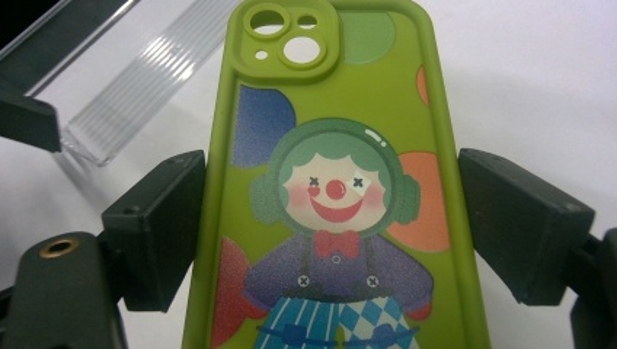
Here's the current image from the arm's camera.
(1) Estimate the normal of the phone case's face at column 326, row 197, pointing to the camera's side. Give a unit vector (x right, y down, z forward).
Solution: x=-0.02, y=-0.37, z=-0.93
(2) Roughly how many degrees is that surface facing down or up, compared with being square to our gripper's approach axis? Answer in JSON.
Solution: {"direction": "up", "degrees": 40}
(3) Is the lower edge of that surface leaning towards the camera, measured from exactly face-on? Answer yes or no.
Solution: yes
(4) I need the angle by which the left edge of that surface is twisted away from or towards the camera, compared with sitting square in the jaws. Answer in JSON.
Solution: {"direction": "away", "degrees": 1}
